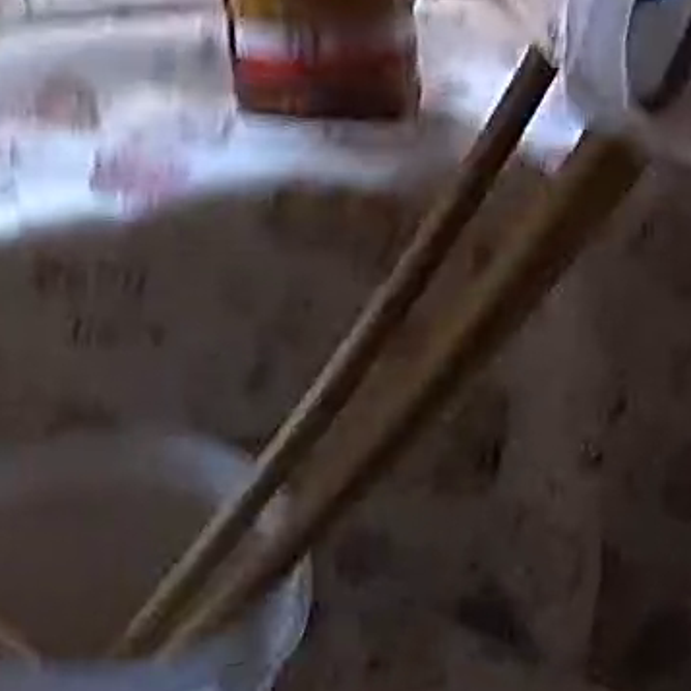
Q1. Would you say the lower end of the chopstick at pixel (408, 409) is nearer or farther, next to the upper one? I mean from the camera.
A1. farther

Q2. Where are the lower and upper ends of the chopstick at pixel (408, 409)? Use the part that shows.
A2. (162, 660) and (626, 137)

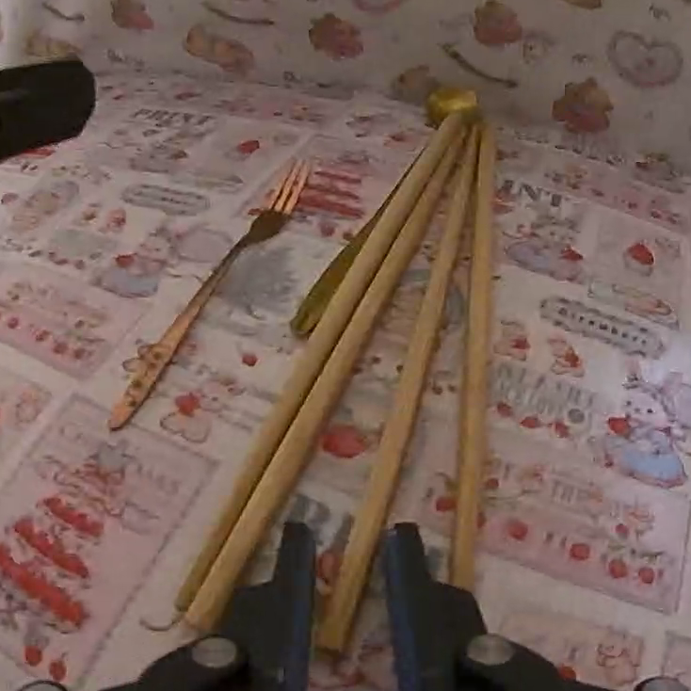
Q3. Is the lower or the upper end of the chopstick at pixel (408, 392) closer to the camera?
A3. the lower end

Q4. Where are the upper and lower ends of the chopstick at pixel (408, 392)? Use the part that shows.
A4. (478, 132) and (329, 650)

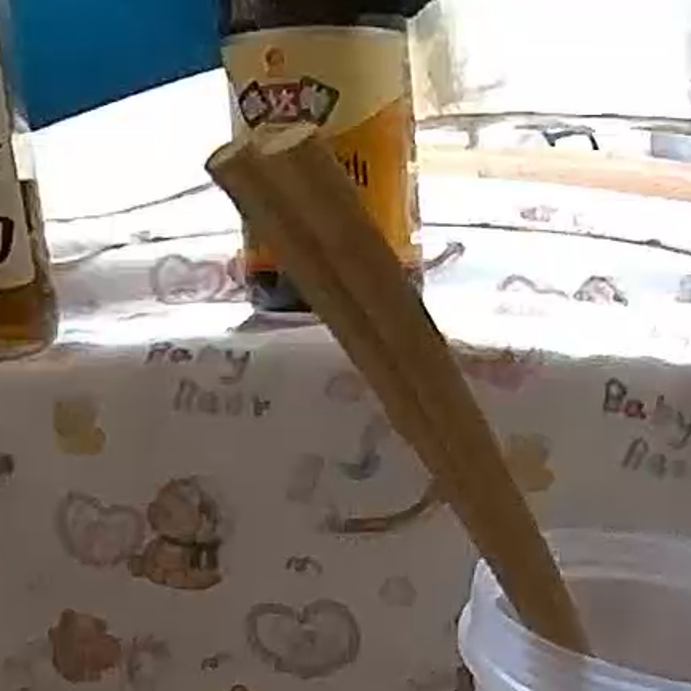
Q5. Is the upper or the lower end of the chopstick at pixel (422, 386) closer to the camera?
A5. the upper end

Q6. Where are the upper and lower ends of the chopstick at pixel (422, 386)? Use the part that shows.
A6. (244, 134) and (572, 657)

